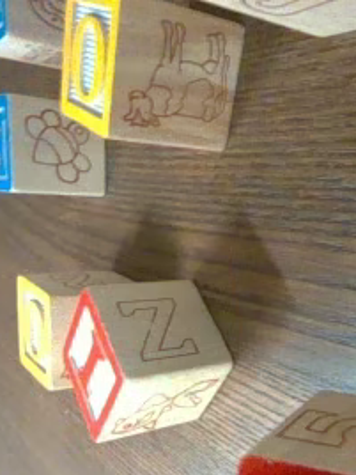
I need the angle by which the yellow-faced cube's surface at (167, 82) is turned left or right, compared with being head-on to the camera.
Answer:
26° right
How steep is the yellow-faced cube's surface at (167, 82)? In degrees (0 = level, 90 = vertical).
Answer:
90°
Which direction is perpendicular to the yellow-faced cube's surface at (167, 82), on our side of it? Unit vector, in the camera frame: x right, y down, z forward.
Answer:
(0.45, 0.31, -0.84)
